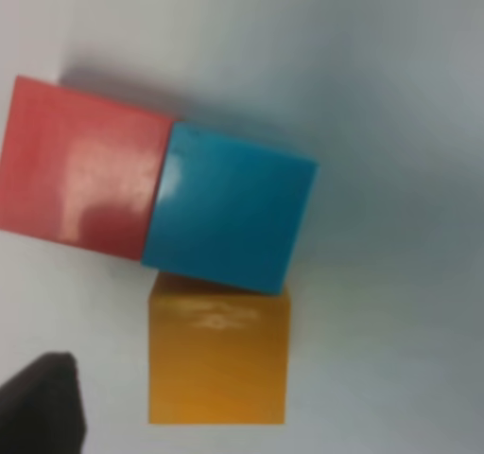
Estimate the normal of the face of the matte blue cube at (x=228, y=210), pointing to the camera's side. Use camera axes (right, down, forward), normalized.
x=0.05, y=0.17, z=-0.98
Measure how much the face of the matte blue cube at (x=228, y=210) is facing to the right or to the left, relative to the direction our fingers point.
To the right by 3 degrees.
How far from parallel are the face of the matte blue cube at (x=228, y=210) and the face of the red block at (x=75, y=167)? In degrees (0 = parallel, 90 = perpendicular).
1 degree.
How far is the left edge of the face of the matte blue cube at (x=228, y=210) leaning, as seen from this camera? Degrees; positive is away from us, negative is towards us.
-2
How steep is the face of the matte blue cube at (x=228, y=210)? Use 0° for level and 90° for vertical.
3 degrees.
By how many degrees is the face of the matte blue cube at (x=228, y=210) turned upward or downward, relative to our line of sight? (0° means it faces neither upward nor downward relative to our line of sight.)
Downward by 8 degrees.
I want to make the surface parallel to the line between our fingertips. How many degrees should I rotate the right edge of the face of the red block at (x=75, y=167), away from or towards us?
Turn it towards us by 3 degrees.
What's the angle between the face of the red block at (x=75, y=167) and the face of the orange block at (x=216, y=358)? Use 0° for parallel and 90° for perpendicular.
3 degrees.
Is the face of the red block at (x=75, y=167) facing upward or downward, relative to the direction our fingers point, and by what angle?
Upward by 12 degrees.
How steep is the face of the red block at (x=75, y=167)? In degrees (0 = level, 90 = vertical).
2 degrees.
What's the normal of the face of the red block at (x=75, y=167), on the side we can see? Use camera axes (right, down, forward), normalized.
x=0.05, y=0.19, z=-0.98
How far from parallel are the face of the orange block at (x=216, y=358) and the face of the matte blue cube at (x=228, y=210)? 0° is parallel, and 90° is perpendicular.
3 degrees.
